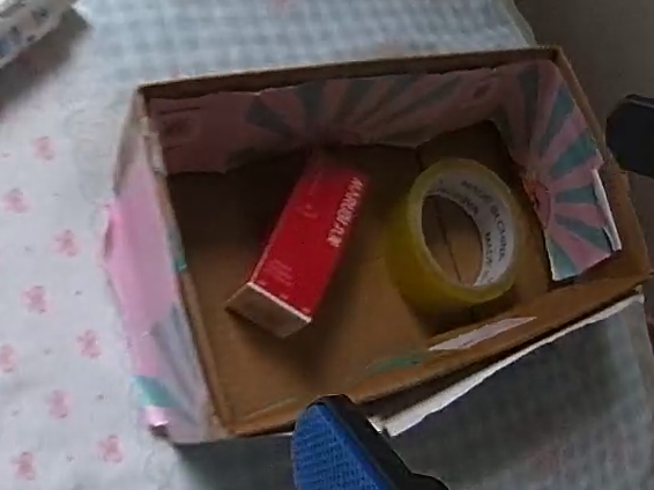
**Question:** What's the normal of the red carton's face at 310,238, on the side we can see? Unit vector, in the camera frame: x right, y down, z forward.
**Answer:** x=0.45, y=-0.33, z=-0.83

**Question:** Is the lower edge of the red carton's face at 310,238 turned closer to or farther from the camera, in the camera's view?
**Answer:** closer

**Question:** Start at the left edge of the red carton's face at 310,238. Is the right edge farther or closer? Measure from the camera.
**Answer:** farther

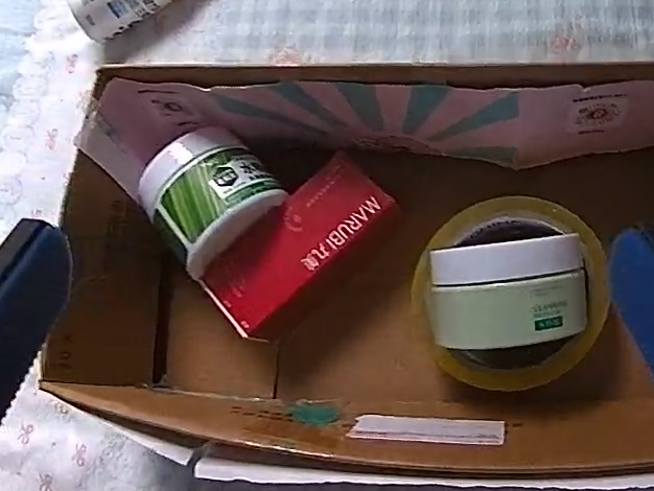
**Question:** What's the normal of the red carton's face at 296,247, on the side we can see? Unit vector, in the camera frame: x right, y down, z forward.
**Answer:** x=-0.21, y=-0.16, z=-0.96

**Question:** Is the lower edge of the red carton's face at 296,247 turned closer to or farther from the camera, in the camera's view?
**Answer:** closer

